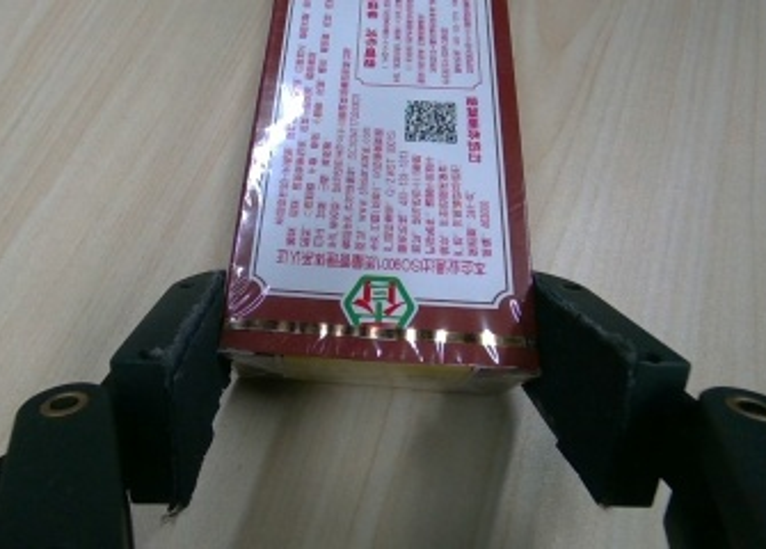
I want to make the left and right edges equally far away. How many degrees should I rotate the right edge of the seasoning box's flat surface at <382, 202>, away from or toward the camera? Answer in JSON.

{"turn": "toward", "degrees": 4}

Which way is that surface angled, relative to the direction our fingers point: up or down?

Up

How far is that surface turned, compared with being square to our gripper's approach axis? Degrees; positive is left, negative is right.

2

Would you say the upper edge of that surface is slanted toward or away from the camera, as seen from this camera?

Away

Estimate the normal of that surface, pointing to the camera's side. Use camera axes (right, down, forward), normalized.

[0.07, -0.36, -0.93]

